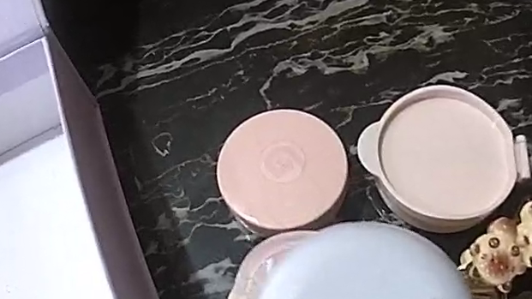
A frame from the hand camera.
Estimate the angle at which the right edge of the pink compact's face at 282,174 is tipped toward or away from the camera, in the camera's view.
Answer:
5° toward
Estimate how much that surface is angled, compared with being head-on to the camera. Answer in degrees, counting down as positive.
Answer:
-24
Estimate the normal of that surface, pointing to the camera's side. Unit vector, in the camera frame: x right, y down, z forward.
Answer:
[-0.11, -0.44, -0.89]
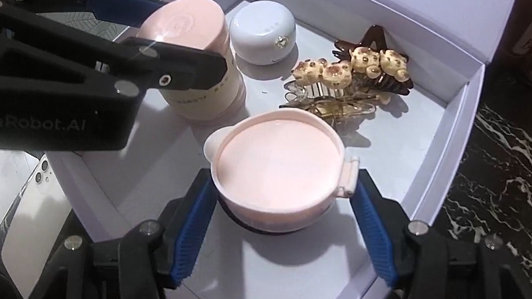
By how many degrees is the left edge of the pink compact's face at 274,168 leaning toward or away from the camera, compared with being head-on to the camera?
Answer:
7° away
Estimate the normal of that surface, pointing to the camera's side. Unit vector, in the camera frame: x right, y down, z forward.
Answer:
[-0.14, -0.53, -0.84]
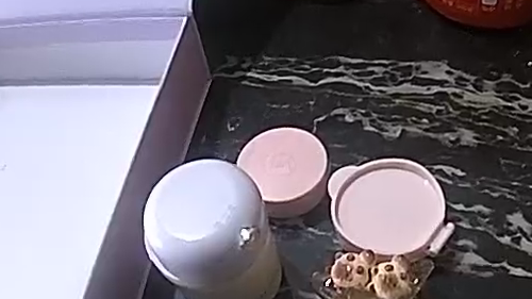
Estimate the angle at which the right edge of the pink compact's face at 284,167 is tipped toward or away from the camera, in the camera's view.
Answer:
10° toward
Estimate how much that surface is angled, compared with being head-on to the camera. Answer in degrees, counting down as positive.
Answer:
-36
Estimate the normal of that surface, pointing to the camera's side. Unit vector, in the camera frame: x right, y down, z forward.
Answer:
[-0.17, -0.61, -0.78]
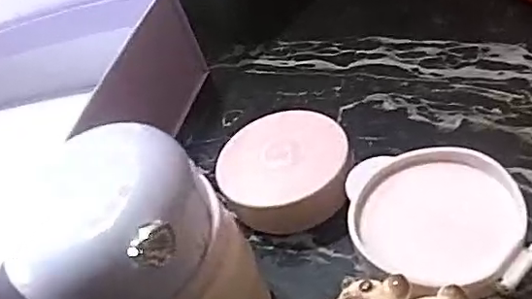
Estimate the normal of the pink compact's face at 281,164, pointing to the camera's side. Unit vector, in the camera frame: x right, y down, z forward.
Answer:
[-0.27, -0.68, -0.68]
